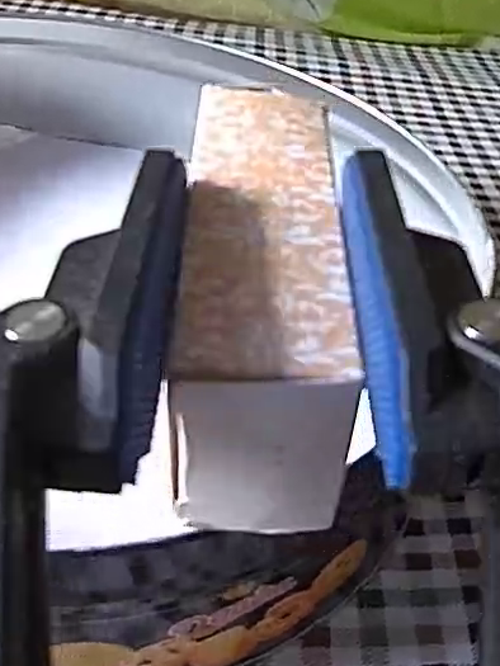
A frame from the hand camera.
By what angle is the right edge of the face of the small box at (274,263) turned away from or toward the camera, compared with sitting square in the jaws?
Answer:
toward by 1 degree
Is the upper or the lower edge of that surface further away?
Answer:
upper
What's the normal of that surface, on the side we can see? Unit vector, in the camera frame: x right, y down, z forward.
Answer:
(-0.01, -0.62, -0.78)
